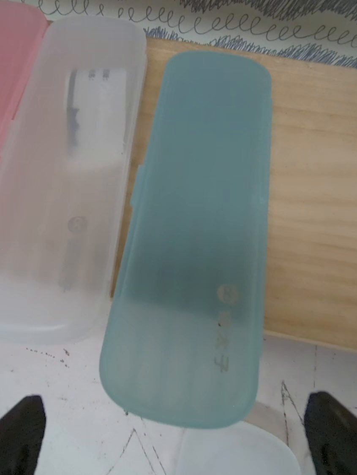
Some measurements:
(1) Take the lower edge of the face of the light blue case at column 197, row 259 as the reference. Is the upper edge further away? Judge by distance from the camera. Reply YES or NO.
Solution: YES
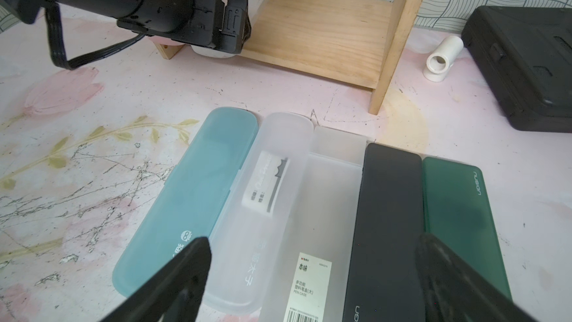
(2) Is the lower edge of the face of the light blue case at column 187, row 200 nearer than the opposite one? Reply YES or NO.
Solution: YES
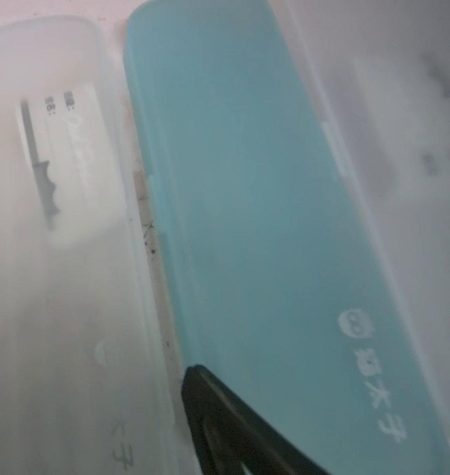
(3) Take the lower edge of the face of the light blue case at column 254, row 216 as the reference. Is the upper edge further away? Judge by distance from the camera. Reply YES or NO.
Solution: YES
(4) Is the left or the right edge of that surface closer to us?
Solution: Left.
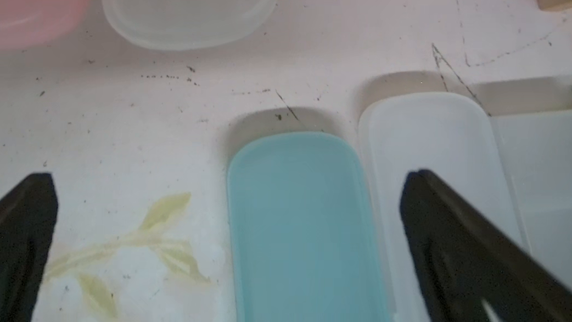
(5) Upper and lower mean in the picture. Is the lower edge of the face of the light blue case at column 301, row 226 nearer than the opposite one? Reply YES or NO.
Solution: NO
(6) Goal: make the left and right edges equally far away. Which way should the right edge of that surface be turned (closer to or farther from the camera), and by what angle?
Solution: Turn it closer to the camera by 15 degrees.
